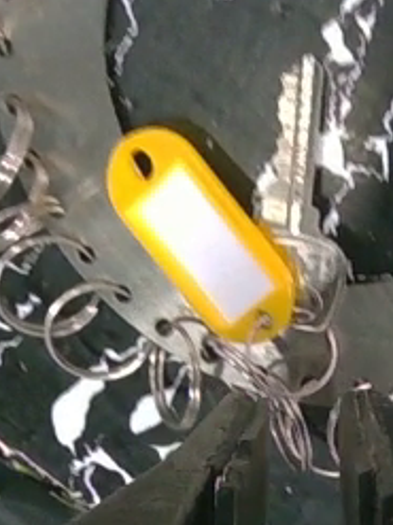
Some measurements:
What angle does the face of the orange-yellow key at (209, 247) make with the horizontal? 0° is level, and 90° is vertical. 6 degrees
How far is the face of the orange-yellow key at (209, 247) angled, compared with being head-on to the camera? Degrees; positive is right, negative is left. -20
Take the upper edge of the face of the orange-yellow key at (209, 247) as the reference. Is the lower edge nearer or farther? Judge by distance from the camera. farther
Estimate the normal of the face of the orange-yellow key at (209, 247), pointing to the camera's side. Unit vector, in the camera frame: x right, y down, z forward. (-0.35, 0.22, -0.91)
